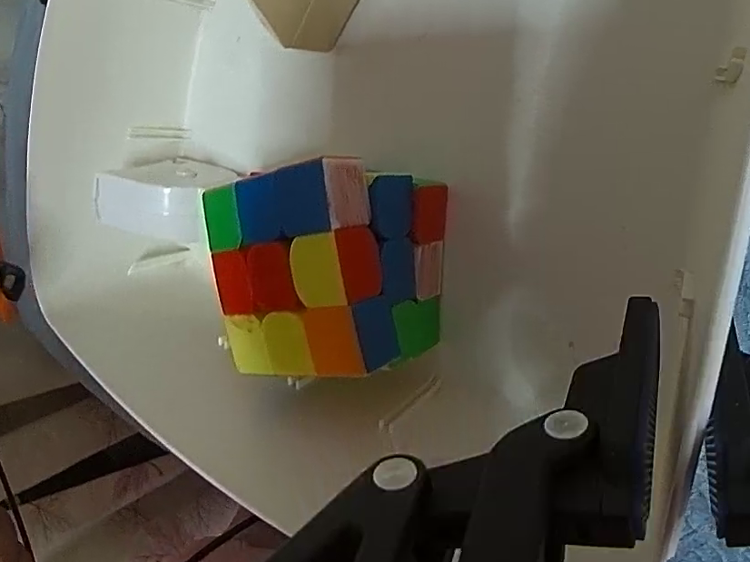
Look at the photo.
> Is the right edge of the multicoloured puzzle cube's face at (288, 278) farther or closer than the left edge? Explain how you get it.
Normal (right, down, forward): x=-0.55, y=0.20, z=-0.81
Result: Closer.
